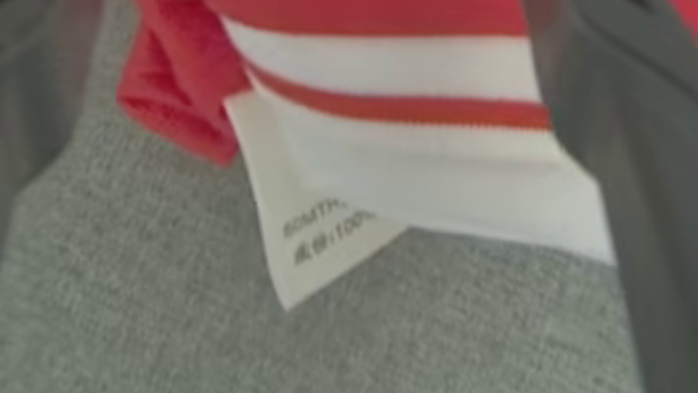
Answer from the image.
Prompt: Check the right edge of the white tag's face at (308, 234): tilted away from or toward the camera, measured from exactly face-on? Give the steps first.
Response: Normal (right, down, forward): x=0.49, y=0.37, z=-0.79
Result: away from the camera

